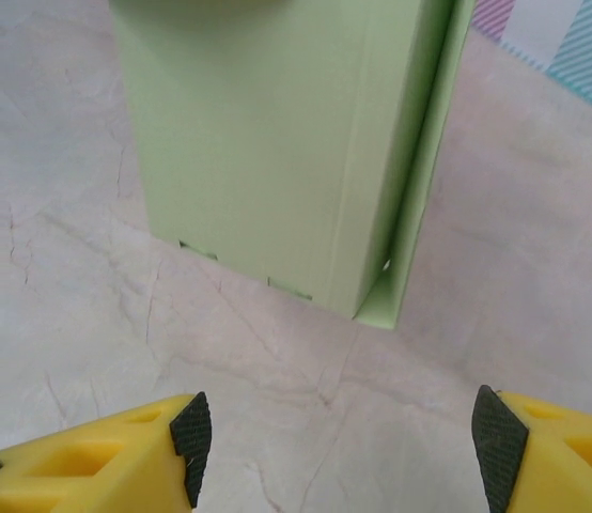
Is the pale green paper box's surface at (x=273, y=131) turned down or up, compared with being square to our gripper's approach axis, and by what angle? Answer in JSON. {"direction": "down", "degrees": 10}
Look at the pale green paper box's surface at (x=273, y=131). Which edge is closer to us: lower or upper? upper
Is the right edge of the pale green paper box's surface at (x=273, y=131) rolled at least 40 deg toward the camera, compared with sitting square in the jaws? nope
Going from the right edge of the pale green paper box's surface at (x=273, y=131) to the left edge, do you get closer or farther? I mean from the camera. farther
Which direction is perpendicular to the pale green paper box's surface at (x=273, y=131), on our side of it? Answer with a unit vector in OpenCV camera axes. (-0.46, 0.54, -0.70)
